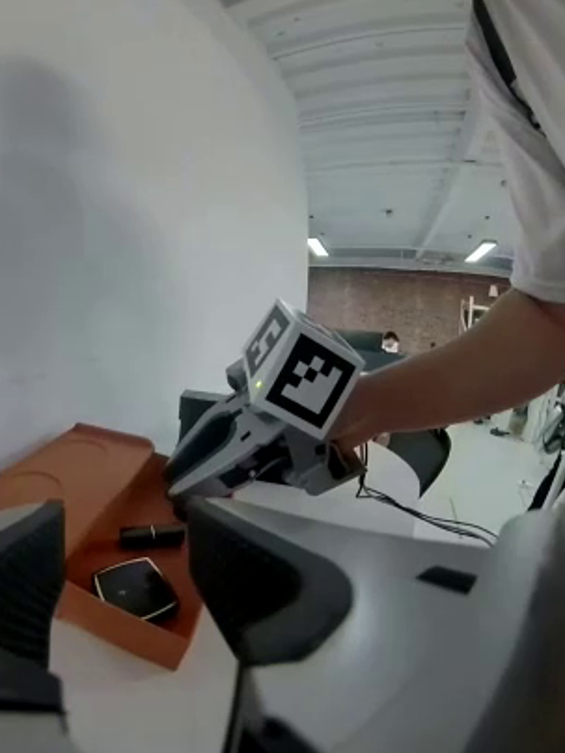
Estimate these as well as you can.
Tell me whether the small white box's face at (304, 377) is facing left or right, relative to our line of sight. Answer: right
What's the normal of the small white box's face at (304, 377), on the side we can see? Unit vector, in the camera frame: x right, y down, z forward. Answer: (0.37, 0.19, -0.91)
